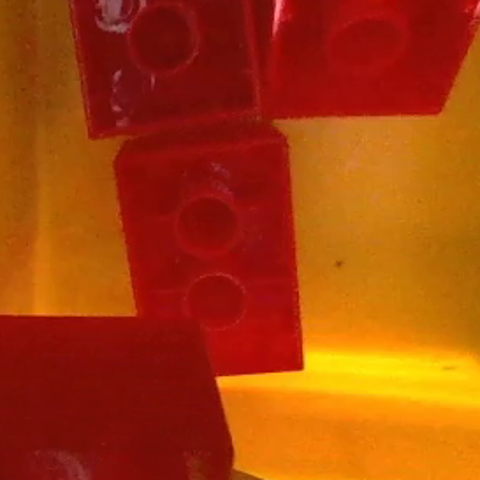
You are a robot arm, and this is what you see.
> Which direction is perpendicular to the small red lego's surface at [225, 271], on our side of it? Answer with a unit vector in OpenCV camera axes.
[0.14, 0.31, -0.94]
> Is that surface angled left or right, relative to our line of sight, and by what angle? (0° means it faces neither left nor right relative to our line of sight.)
right by 8 degrees
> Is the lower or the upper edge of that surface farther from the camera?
the lower edge
